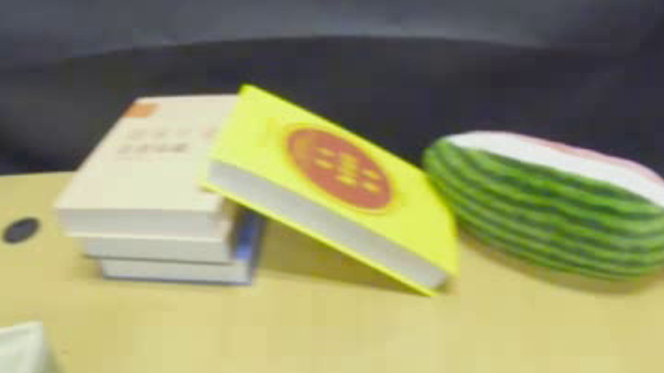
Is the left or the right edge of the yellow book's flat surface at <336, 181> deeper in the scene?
right
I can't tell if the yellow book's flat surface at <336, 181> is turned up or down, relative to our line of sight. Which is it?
up
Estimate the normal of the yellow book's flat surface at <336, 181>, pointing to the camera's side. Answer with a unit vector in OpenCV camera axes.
x=0.49, y=-0.71, z=-0.50
